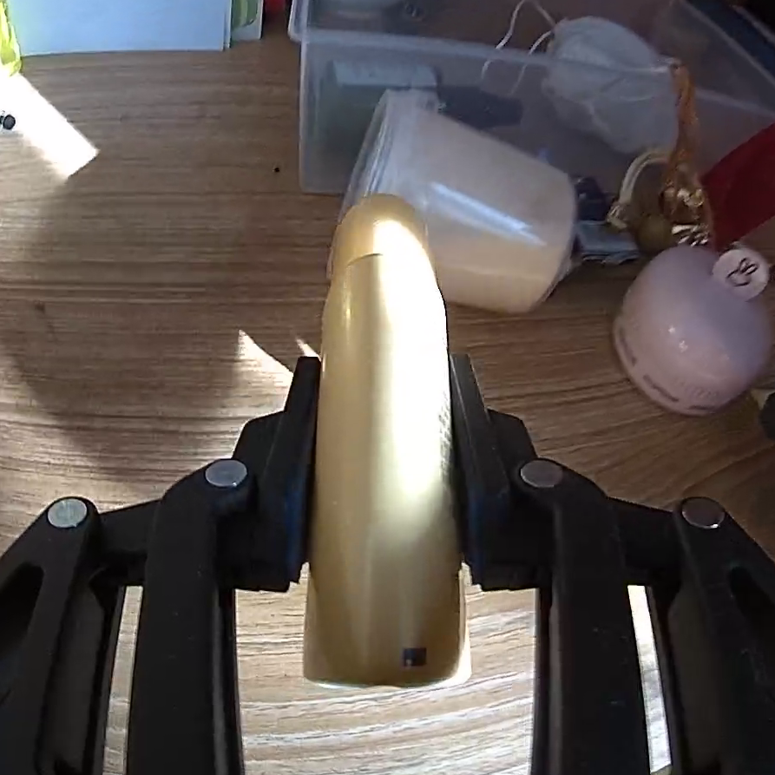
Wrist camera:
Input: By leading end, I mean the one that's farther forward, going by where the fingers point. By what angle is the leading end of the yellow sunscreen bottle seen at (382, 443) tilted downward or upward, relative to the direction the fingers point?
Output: 34 degrees upward
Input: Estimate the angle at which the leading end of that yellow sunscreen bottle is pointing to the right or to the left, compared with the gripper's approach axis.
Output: 0 degrees
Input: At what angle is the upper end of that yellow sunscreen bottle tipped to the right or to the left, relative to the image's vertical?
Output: 0 degrees
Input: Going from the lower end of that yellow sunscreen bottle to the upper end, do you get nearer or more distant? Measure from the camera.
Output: more distant
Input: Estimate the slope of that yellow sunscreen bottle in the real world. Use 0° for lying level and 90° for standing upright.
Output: 3 degrees
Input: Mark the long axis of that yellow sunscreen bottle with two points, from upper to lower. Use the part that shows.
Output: (381, 194) and (384, 687)
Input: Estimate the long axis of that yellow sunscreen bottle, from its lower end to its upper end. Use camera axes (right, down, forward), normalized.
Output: (-0.01, -0.91, 0.42)
